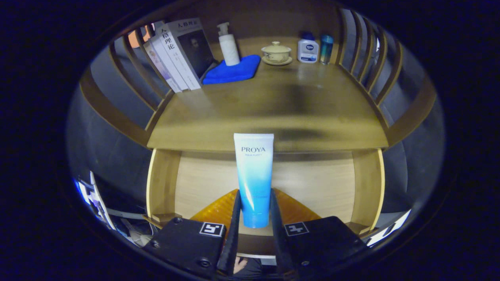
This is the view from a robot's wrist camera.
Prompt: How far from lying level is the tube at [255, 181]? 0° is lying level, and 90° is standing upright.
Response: 29°

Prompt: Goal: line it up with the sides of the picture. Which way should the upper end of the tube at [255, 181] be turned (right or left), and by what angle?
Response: 0°

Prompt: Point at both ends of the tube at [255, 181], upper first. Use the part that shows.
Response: [255, 133] and [255, 228]

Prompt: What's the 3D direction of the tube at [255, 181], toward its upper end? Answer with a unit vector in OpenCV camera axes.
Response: [0.00, -1.00, -0.06]

